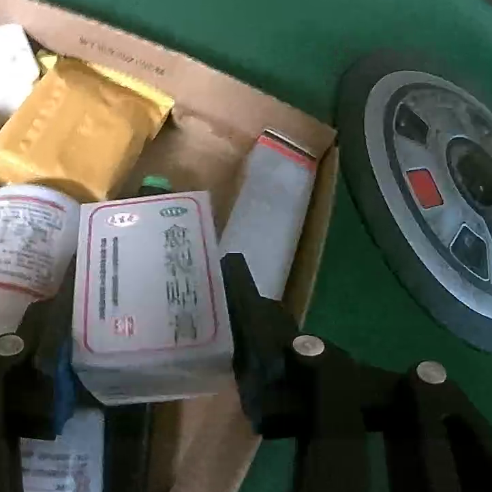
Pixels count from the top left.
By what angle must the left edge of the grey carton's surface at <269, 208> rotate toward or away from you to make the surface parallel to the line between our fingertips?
turn it away from me by 4 degrees
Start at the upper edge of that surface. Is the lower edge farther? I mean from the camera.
no
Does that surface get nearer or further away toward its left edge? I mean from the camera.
nearer
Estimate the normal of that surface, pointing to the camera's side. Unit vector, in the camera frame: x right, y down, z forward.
(0.26, -0.46, -0.85)
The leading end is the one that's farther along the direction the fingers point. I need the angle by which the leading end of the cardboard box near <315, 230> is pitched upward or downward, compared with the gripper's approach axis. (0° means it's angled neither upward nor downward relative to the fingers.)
upward by 40 degrees
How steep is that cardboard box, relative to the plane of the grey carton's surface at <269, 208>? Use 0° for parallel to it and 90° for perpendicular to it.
5 degrees
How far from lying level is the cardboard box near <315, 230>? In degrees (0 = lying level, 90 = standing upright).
2 degrees
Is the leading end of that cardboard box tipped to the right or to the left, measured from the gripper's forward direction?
to the right
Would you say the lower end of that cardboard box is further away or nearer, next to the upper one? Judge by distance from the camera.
nearer
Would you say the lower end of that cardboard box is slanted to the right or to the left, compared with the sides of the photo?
to the left
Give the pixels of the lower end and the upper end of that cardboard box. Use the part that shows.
<290, 319> and <333, 140>
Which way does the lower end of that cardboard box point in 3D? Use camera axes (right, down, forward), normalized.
(-0.29, 0.84, -0.45)
